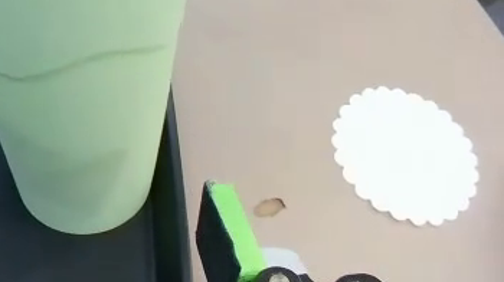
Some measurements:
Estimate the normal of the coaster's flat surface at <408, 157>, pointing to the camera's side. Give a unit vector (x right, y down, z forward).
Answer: [0.18, -0.63, -0.75]
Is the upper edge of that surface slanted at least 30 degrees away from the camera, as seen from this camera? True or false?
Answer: True
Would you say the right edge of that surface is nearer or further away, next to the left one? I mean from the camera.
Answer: Further away
